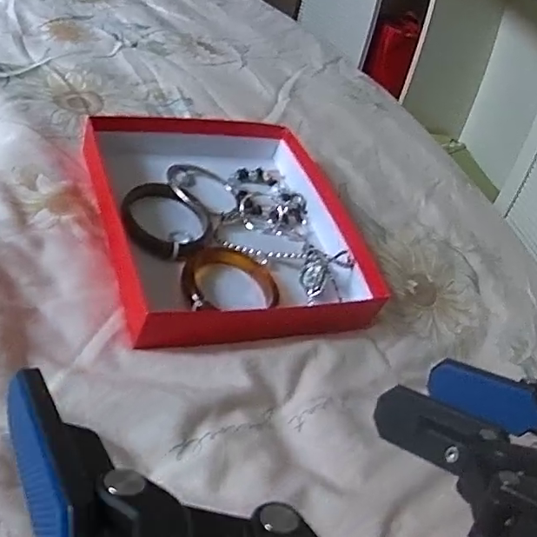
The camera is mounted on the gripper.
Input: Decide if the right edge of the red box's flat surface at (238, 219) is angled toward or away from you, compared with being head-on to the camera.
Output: away
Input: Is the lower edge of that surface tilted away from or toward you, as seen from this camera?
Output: toward
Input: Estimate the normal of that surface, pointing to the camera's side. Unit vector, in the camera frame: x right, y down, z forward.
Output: (0.39, -0.65, -0.65)
